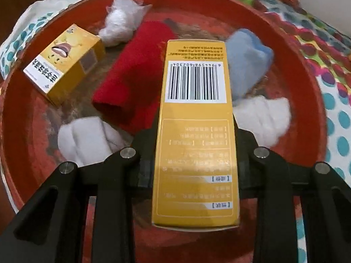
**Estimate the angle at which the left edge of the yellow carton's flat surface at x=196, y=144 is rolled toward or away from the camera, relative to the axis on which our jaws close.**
0 degrees.

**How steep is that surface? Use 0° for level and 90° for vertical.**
6 degrees.

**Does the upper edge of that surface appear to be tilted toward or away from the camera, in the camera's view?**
Away from the camera.

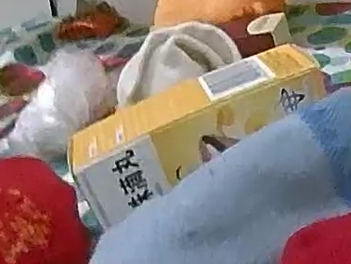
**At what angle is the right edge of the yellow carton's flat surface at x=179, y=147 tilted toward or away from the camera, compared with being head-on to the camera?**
9 degrees away from the camera.

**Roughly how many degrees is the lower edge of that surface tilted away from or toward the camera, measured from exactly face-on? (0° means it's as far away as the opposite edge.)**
21 degrees away from the camera.

